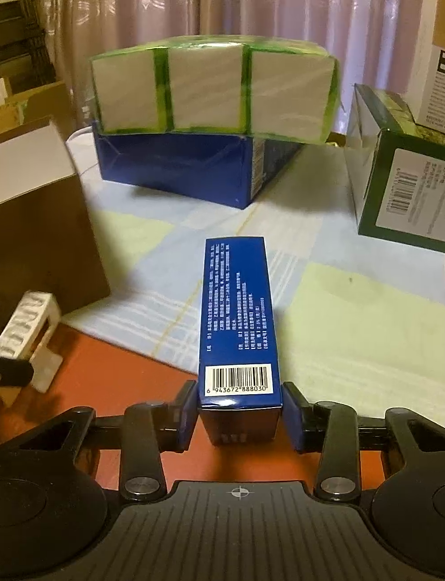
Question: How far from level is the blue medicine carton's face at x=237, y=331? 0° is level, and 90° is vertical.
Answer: 1 degree

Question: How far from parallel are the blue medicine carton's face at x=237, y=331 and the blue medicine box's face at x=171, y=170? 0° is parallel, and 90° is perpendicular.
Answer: 85 degrees

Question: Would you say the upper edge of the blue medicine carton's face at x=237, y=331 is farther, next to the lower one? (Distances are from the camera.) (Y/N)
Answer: Y

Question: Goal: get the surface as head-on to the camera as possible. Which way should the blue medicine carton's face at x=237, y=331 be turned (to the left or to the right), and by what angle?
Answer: turn it to the right by 1 degree

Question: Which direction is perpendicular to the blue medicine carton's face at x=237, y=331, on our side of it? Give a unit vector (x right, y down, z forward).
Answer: x=-0.05, y=-0.70, z=-0.71

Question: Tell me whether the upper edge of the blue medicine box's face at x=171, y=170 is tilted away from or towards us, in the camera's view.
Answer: towards us

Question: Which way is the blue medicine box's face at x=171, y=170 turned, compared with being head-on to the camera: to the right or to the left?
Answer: to the left

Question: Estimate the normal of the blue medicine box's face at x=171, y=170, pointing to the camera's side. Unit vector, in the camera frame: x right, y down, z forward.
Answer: x=-0.45, y=0.71, z=-0.55

